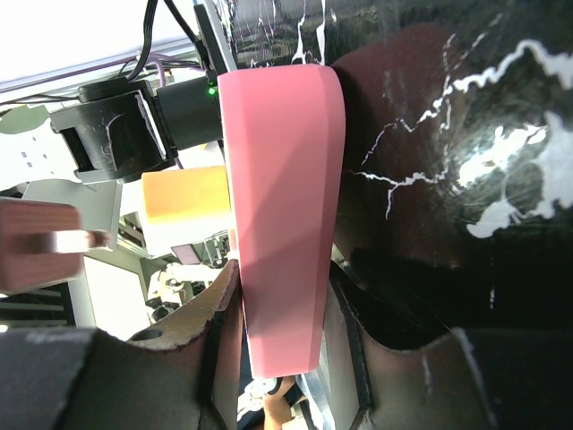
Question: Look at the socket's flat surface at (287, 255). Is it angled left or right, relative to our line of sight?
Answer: right

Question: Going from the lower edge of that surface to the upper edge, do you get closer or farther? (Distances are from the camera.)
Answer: closer

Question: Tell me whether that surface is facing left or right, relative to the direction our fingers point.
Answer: right

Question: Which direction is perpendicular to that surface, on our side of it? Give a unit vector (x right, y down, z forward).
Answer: x=0.13, y=0.64, z=-0.76

